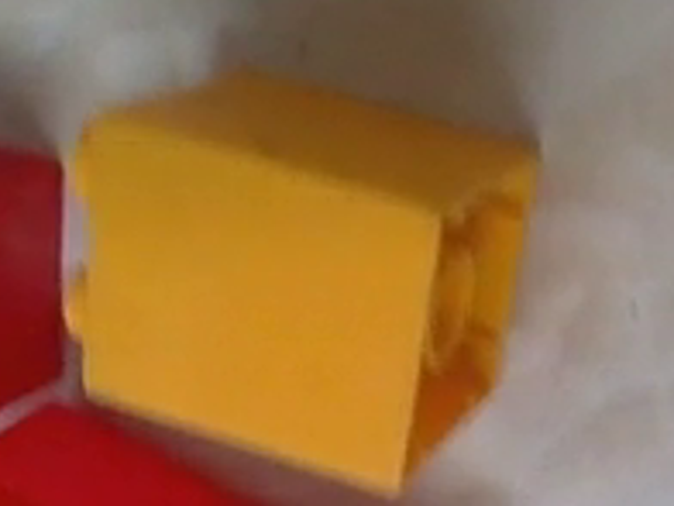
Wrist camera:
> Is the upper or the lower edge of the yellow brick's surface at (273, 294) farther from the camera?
The lower edge.
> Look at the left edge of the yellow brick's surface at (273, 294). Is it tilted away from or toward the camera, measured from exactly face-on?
Away from the camera.
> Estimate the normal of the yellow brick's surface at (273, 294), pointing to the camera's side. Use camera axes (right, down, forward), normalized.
[-0.43, 0.24, -0.87]
